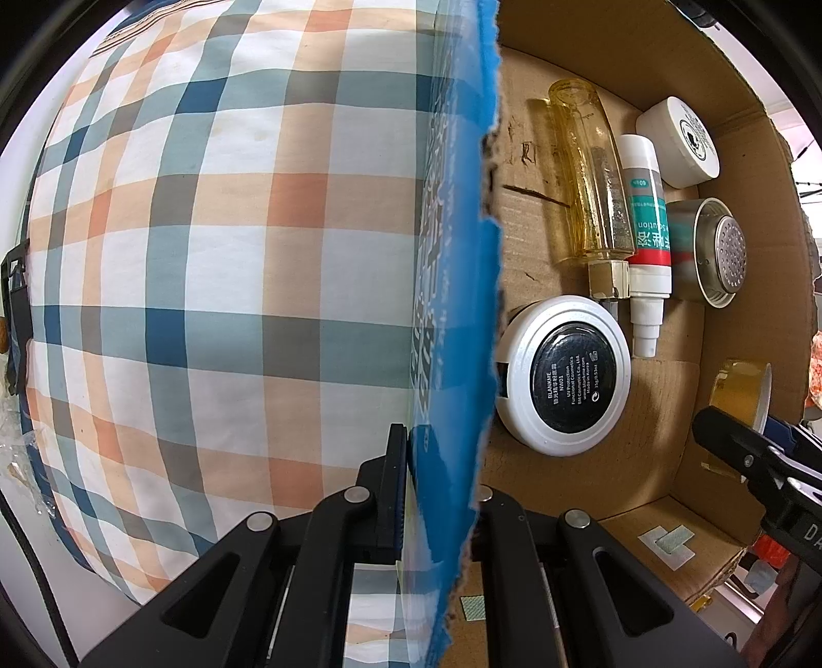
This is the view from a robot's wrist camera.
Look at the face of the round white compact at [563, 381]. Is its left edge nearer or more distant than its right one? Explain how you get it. Normal (right, down, forward): [0.11, -0.03, -0.99]
Result: nearer
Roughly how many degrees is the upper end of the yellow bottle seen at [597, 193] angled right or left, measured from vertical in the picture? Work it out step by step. Ends: upper [568, 78]; lower [607, 312]
Result: 10 deg left
